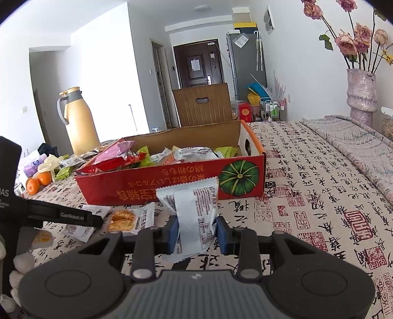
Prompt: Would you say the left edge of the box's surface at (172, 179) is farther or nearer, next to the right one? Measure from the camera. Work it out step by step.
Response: Normal (right, down, forward): x=-0.08, y=0.46, z=-0.88
Result: farther

